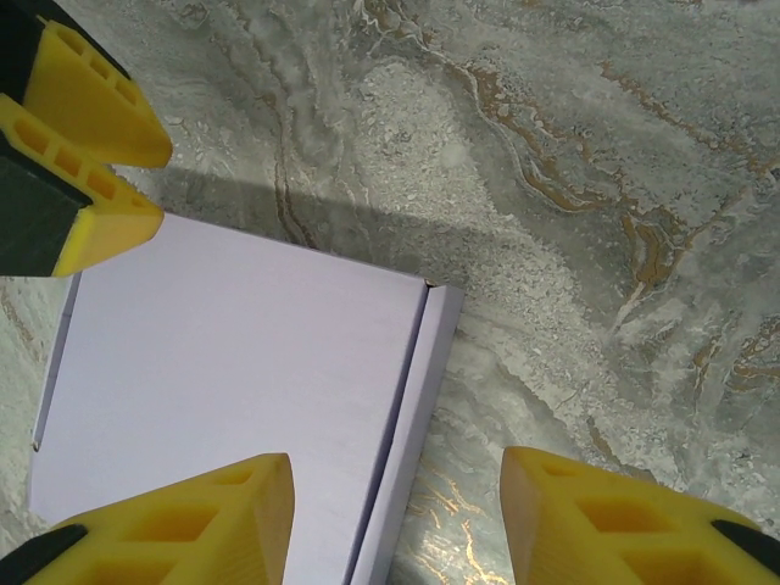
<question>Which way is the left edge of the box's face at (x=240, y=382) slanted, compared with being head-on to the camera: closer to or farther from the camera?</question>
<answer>Farther from the camera.</answer>
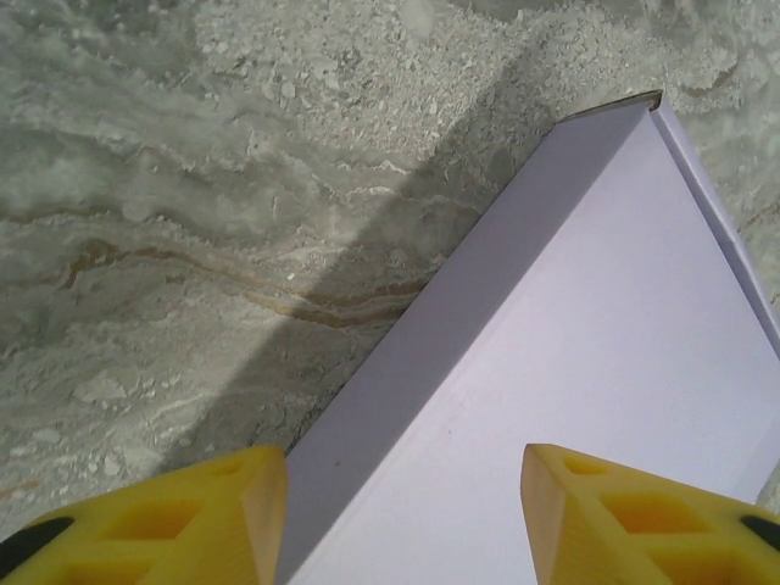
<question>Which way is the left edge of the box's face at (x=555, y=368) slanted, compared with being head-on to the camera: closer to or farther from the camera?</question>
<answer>Closer to the camera.</answer>
